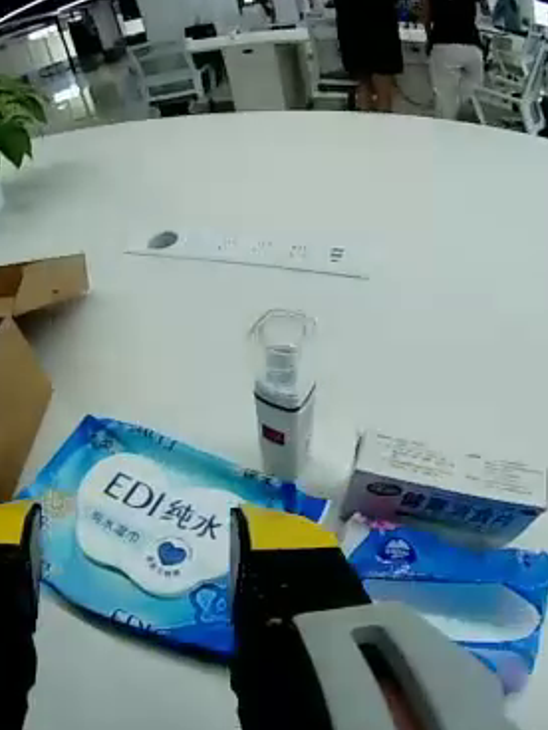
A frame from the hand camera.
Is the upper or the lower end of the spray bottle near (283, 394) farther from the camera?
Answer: lower
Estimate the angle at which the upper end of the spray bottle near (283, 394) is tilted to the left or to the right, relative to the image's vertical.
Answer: left by 1 degree
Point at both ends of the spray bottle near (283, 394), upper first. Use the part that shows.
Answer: (279, 309) and (282, 479)
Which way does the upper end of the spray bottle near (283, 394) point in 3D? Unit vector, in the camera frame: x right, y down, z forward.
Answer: [-0.05, -0.76, -0.64]
